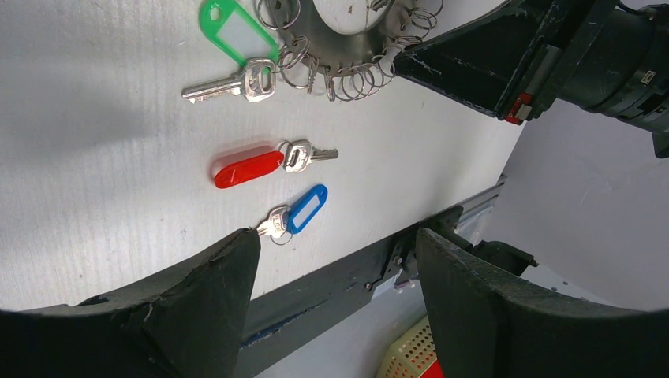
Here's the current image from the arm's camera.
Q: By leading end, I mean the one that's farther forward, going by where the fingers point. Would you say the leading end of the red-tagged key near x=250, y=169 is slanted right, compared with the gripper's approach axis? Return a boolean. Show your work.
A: Ends: right x=285, y=157; left x=214, y=182
Axis, left to right (right, down, forward): x=0.74, y=-0.34, z=0.58
Fingers: x=0.02, y=-0.76, z=0.65
Result: true
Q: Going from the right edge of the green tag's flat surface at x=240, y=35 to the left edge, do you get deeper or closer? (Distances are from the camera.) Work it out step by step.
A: Normal (right, down, forward): x=0.67, y=0.50, z=-0.55
Result: closer
